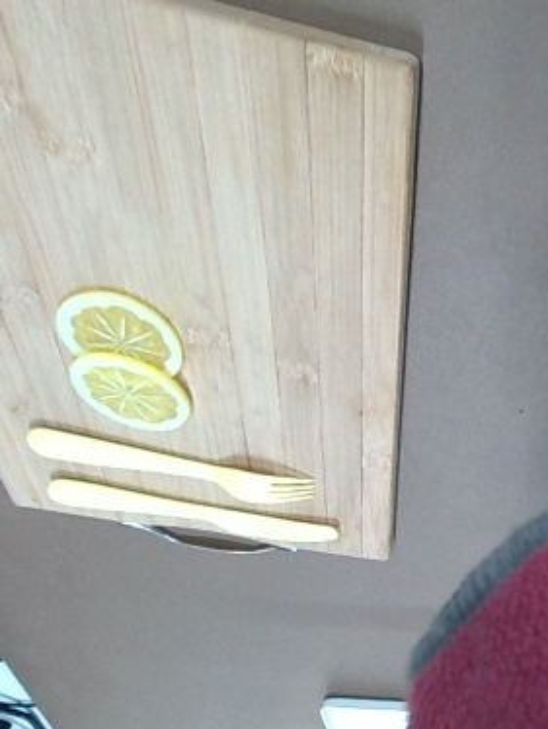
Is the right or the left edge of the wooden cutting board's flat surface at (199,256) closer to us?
the right edge
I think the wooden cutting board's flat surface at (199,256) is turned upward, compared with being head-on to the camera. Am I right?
no
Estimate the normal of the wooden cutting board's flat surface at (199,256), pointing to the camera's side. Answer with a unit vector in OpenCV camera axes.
(-0.31, 0.62, -0.73)
